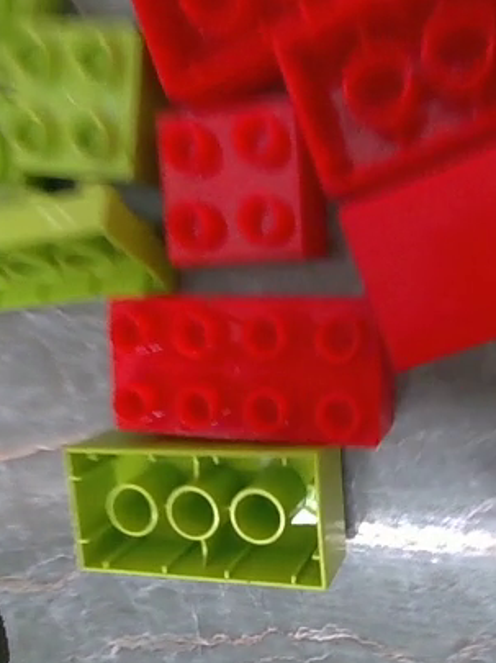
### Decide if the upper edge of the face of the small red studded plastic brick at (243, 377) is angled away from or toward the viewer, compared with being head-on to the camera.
Toward the viewer.

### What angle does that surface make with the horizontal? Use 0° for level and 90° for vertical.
1 degree.

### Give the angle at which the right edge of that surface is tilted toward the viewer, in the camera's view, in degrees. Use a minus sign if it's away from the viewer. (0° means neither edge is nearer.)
23

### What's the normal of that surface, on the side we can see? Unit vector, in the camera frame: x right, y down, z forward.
(-0.38, 0.07, -0.92)

